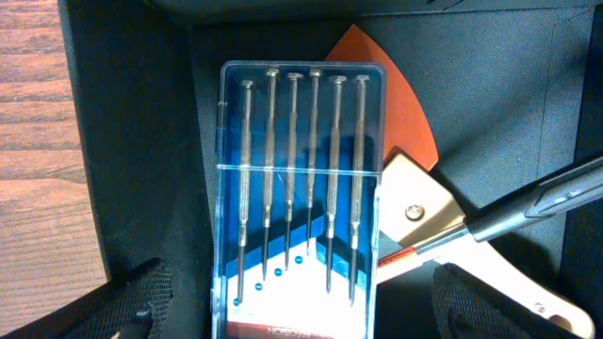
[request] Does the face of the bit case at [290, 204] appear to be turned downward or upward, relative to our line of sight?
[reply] down
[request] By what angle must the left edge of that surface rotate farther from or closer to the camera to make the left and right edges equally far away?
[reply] turn it closer to the camera by 3°
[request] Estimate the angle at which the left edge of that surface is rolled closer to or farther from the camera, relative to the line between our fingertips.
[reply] farther by 1°
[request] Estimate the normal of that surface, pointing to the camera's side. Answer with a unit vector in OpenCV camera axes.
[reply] (-0.02, 0.08, -1.00)
